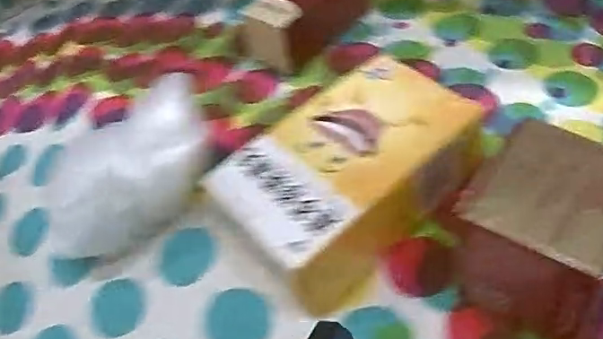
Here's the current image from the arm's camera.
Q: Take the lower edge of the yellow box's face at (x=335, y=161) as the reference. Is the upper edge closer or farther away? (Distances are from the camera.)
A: Farther away.
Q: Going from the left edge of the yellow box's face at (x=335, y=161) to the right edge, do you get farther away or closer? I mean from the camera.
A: Closer.
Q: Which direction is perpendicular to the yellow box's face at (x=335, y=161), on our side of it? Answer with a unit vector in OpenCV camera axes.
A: (-0.20, -0.65, -0.73)
